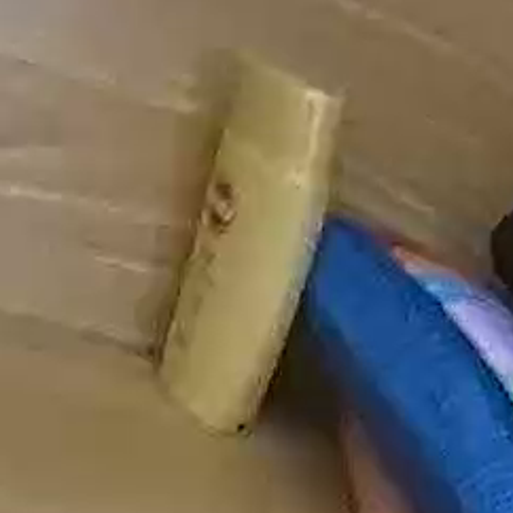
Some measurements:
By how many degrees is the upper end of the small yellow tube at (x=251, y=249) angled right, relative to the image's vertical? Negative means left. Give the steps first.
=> Ends: upper (x=297, y=75); lower (x=196, y=423)
Result: 16
